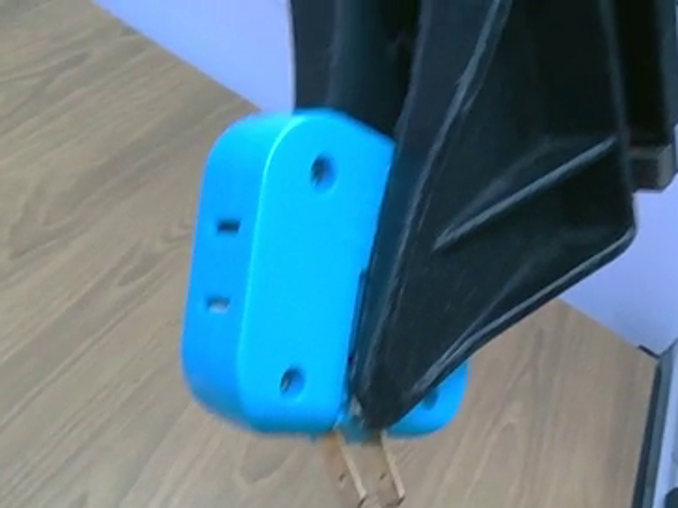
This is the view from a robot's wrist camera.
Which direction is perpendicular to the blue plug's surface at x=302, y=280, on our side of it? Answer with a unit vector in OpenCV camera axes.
x=0.69, y=0.04, z=-0.72
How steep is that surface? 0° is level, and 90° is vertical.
51°
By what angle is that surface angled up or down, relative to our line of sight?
down by 5°
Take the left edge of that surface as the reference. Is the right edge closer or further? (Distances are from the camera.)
further
